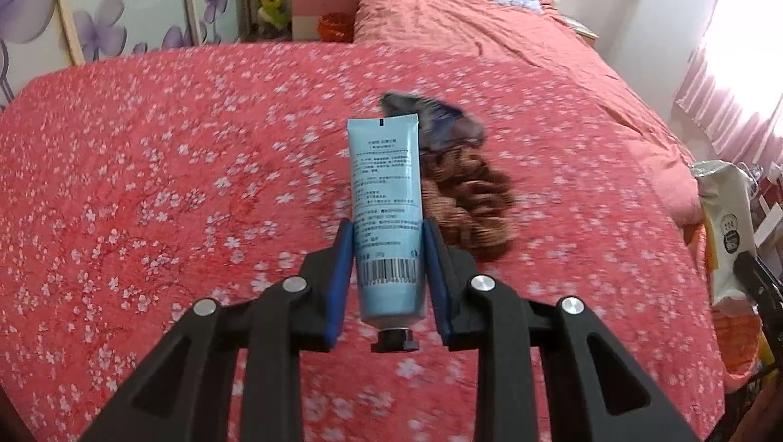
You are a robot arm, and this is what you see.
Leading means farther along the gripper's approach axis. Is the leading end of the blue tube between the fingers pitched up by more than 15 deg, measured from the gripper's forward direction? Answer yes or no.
Yes
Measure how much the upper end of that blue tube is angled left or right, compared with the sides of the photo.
Left by 3 deg
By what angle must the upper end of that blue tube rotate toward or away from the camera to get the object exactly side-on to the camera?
Turn it toward the camera by 26 deg
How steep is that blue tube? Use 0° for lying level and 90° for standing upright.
8 deg
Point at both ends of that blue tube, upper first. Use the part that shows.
382,116 and 394,351
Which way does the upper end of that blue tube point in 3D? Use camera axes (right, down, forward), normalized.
x=-0.05, y=-0.91, z=0.41
